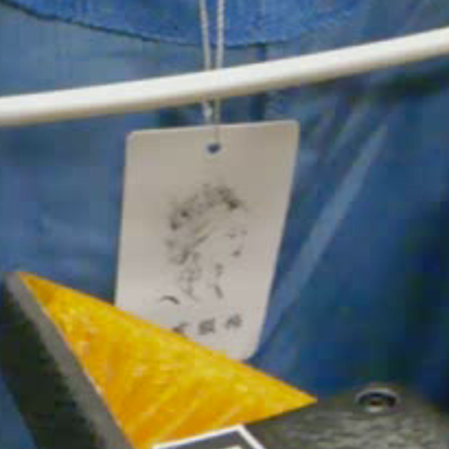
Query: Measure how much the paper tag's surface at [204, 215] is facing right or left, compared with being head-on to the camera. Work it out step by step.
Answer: Normal (right, down, forward): x=0.30, y=0.53, z=-0.79
Result: 19 degrees right
